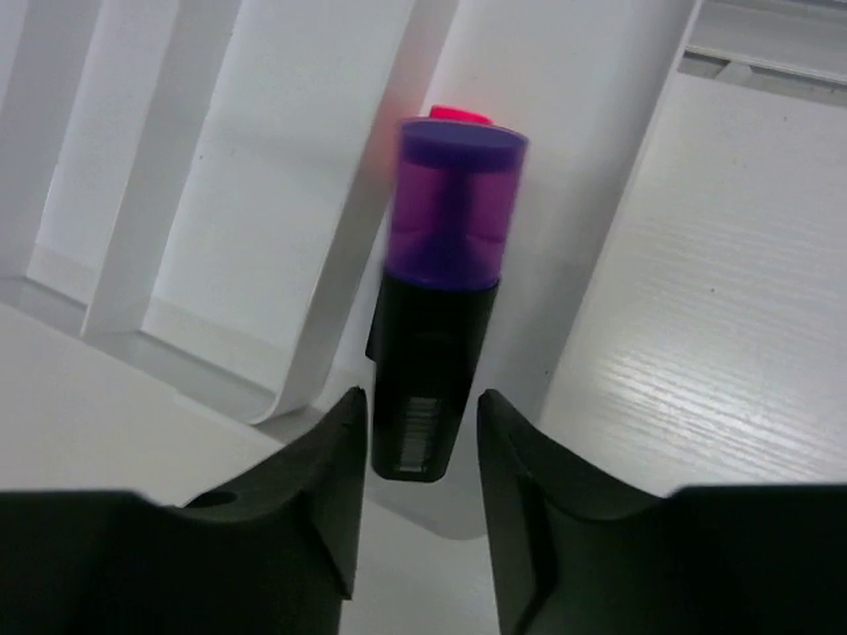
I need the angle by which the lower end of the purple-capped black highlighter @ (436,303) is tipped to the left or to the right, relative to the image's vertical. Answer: 9° left
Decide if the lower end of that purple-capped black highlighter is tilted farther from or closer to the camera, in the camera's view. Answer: farther
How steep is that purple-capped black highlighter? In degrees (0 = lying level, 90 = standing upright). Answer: 11°
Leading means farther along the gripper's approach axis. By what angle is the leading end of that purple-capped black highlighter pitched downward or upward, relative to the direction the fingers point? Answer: 57° up
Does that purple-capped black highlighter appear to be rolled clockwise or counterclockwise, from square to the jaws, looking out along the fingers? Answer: CW
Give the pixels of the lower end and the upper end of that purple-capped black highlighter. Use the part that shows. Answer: (408,481) and (464,121)
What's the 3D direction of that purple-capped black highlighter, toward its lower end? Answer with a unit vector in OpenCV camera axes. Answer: [-0.14, 0.96, 0.26]
